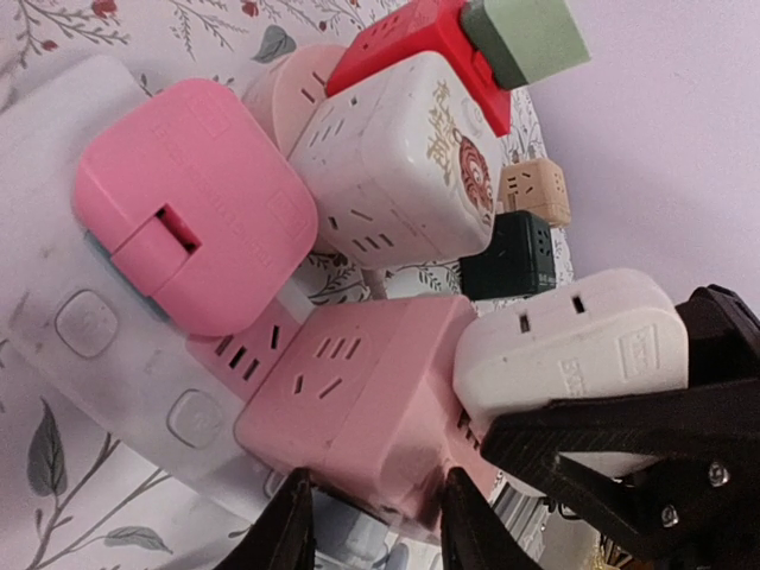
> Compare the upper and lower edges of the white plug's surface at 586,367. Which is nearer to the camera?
Upper
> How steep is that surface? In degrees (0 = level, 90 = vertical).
70°
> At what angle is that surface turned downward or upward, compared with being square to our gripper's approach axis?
4° down
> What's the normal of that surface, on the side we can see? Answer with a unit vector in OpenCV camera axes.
x=-0.21, y=0.49, z=-0.85
